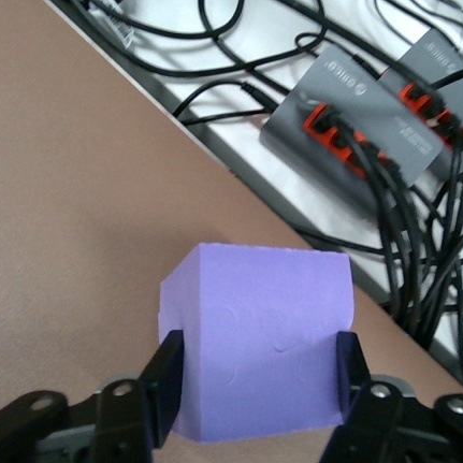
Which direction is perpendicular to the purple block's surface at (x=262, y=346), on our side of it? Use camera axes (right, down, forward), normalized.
x=0.31, y=-0.27, z=-0.91

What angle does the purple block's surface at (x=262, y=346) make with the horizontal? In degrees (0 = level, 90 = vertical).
5°

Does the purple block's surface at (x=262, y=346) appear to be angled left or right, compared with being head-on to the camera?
right

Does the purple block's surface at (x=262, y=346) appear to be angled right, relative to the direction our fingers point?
yes

